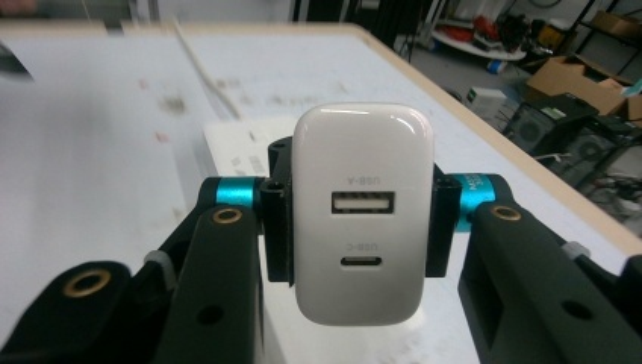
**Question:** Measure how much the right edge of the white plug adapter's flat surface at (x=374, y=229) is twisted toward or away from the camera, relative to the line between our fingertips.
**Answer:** 2 degrees toward.

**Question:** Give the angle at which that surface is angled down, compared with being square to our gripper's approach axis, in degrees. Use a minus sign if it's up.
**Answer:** -6

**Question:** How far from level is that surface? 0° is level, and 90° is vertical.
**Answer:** 59 degrees.

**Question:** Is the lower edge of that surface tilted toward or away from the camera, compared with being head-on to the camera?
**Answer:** Away.

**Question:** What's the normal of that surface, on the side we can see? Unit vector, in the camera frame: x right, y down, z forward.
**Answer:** x=-0.03, y=0.21, z=-0.98

